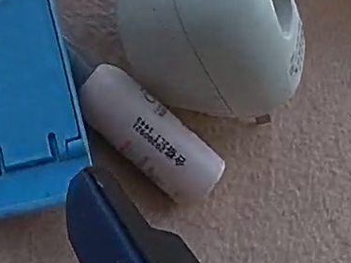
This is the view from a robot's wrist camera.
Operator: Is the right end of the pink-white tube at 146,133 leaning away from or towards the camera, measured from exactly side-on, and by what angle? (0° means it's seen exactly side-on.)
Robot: 4 degrees away.
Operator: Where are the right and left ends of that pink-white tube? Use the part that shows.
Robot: 210,192 and 81,75
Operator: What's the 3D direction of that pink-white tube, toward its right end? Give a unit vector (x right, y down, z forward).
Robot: (0.75, 0.65, 0.10)
